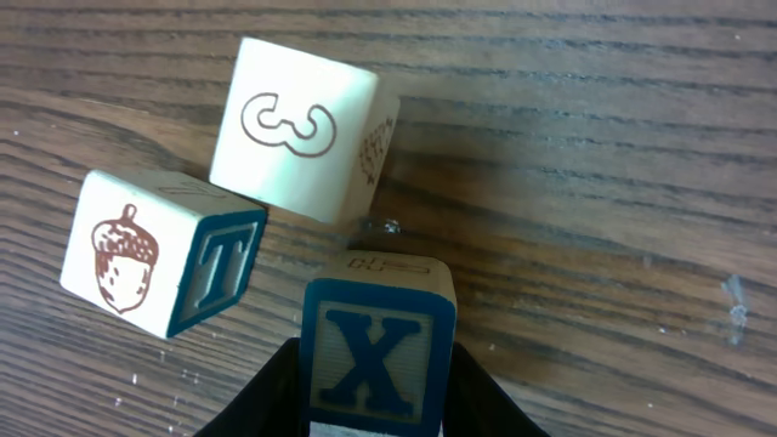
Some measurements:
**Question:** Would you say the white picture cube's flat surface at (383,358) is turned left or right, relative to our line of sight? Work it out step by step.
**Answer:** Normal (right, down, forward): x=-0.14, y=0.13, z=-0.98
Result: left

